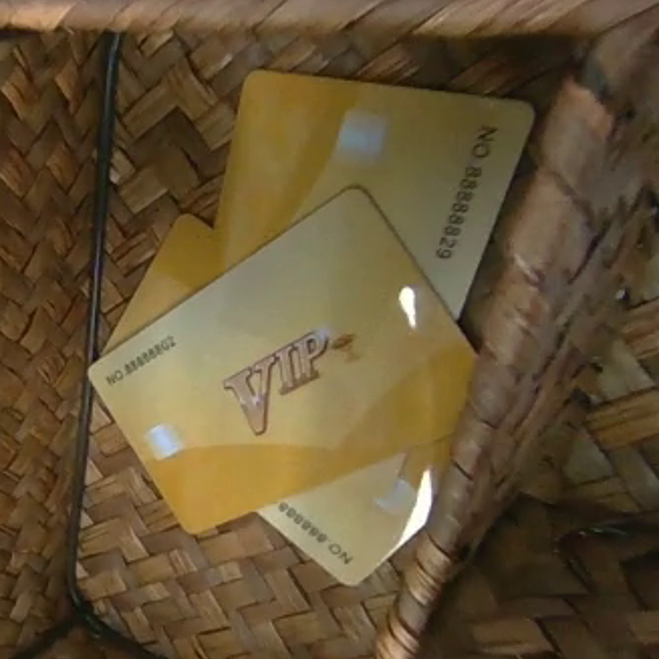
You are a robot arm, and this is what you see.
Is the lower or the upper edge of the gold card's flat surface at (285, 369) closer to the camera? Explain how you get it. Normal (right, down, forward): x=-0.37, y=0.29, z=-0.88
Result: Upper.
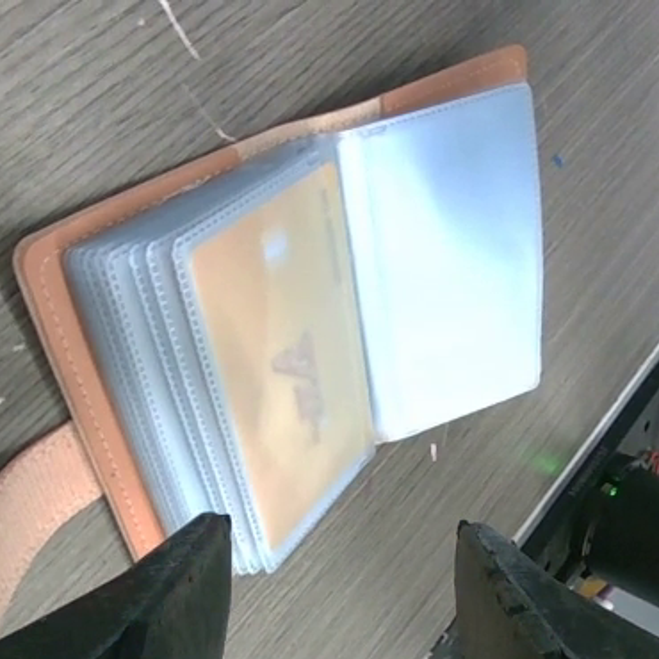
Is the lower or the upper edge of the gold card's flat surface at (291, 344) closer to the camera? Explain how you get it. Normal (right, down, forward): x=0.79, y=0.18, z=-0.58
Result: Upper.
